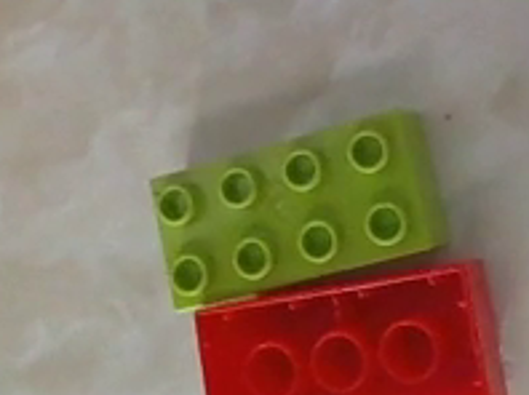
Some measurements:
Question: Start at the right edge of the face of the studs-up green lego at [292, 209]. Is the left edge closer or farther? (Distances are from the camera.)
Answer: farther

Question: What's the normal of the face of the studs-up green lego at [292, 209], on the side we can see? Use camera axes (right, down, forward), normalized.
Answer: (-0.37, 0.05, -0.93)

